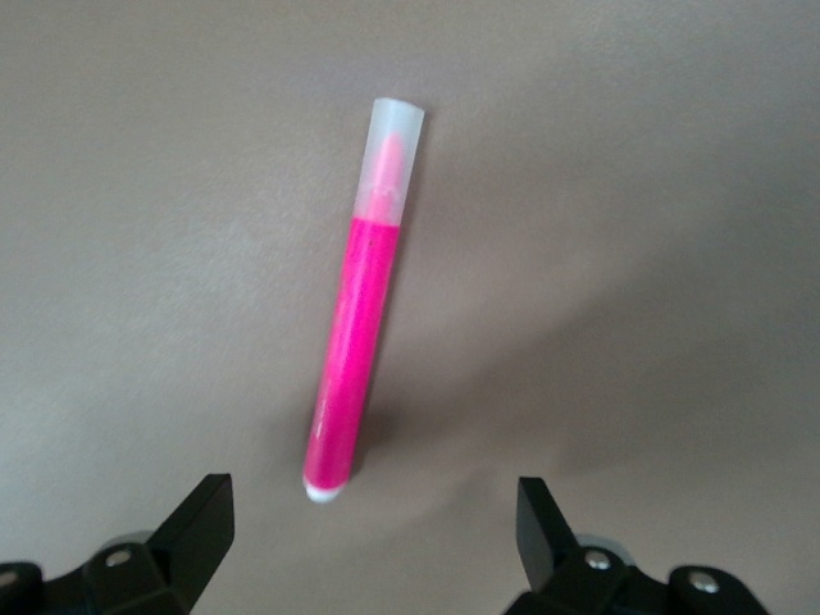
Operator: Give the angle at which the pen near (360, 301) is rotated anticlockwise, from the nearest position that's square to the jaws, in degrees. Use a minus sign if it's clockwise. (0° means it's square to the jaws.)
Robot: -13
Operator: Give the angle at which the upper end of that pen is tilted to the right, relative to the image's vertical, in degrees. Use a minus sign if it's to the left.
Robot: 11
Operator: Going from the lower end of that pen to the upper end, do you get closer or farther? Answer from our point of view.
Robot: Closer.
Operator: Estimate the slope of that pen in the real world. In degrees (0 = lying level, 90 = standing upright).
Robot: 1°.
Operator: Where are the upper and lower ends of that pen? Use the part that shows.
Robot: (399, 100) and (321, 502)
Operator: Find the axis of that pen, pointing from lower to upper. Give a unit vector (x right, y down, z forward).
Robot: x=0.21, y=-0.96, z=-0.20
